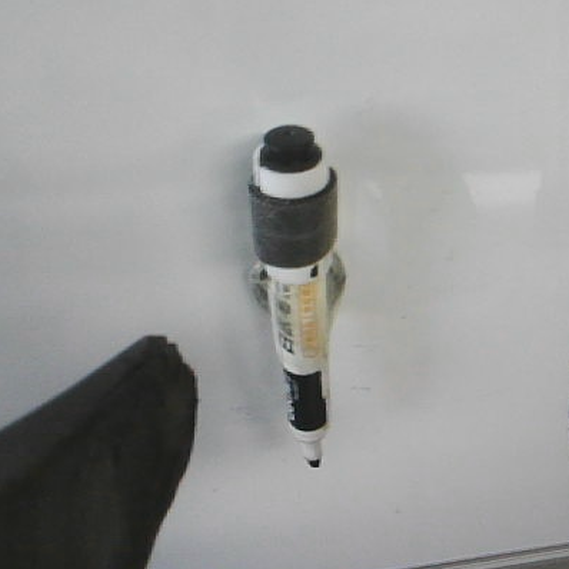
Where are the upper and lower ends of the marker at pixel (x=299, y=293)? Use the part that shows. (x=287, y=126) and (x=312, y=467)
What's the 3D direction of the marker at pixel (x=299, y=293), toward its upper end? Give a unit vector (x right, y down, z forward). [-0.07, -0.76, -0.64]
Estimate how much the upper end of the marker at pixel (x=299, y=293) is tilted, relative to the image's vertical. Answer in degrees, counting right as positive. -4
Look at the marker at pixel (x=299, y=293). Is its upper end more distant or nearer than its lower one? Nearer
